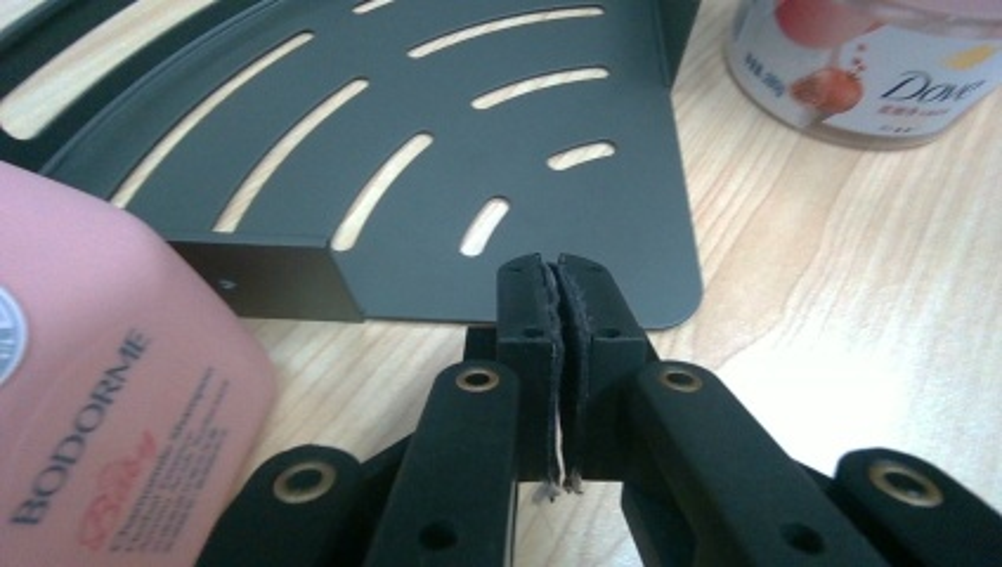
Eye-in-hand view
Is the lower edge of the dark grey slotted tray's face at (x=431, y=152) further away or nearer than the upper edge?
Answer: Nearer.
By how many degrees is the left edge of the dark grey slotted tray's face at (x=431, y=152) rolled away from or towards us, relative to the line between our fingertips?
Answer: Away from us by 1 degree.
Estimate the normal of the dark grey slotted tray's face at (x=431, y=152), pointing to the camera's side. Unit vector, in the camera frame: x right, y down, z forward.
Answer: [-0.01, -0.49, -0.87]
